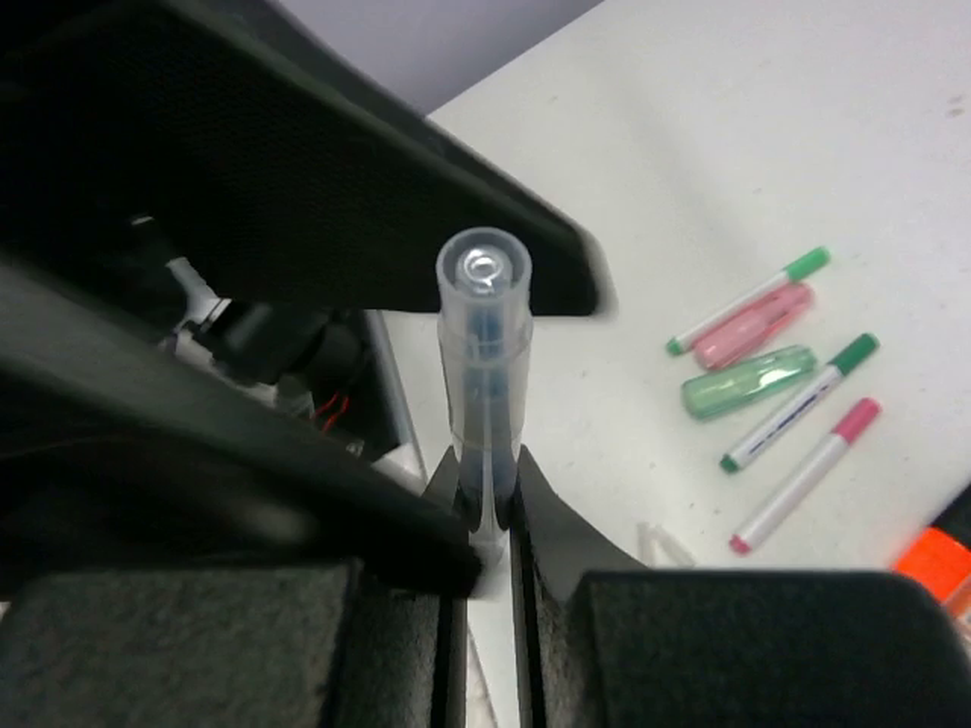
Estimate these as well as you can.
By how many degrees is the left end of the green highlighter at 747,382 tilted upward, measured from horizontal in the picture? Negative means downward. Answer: -22
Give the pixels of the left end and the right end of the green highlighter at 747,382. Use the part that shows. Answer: 685,407 and 814,356
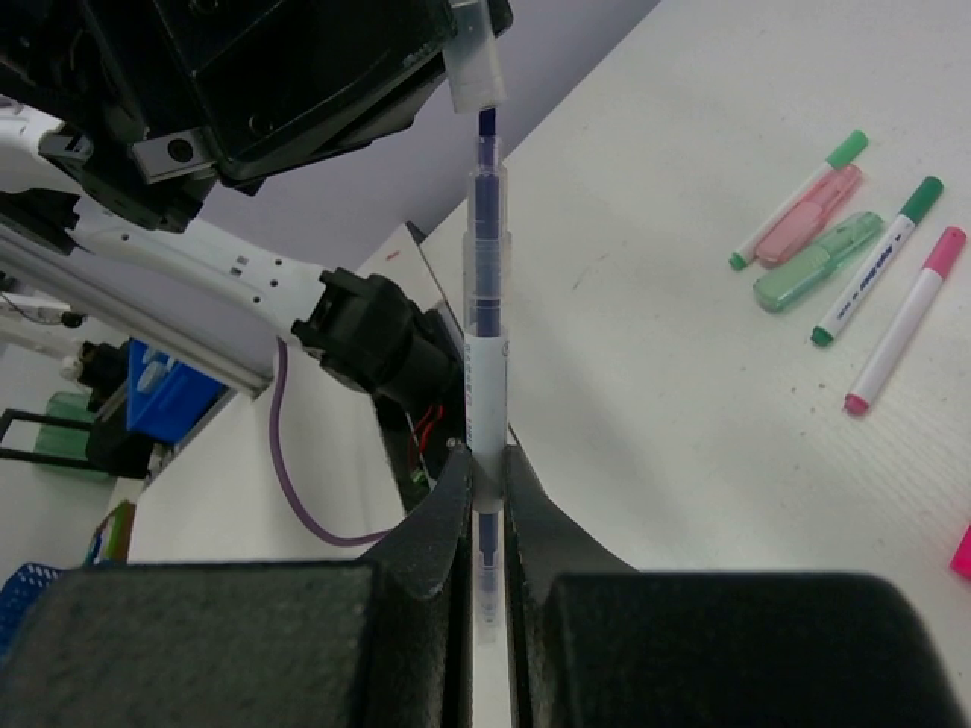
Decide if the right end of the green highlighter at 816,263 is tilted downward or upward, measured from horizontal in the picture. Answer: Up.
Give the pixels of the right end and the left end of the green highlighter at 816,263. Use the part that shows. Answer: 878,216 and 760,305
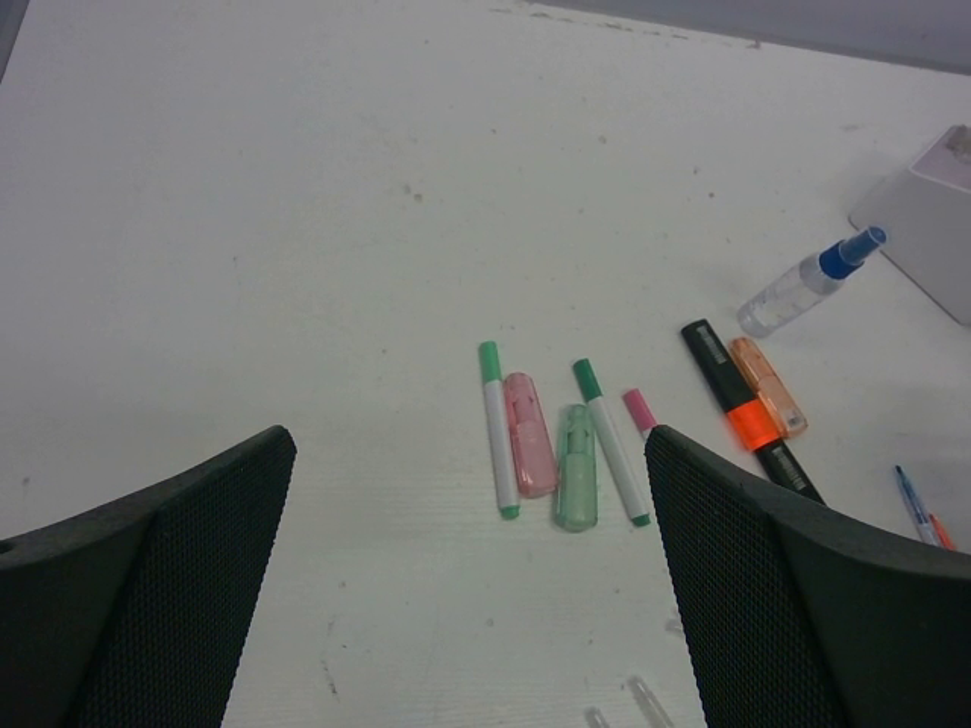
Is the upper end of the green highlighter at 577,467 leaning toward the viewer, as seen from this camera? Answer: No.
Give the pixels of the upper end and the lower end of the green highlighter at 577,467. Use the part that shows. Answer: 577,405 and 577,531
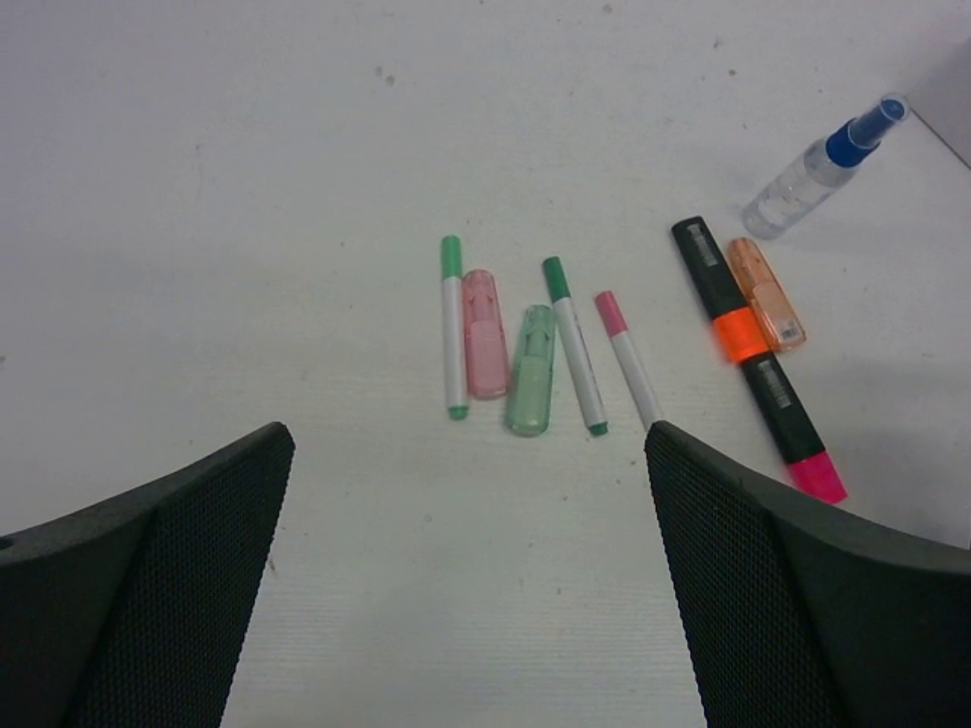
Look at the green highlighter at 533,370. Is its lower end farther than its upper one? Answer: No.
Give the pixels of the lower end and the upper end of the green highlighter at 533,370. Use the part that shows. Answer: 526,436 and 539,305
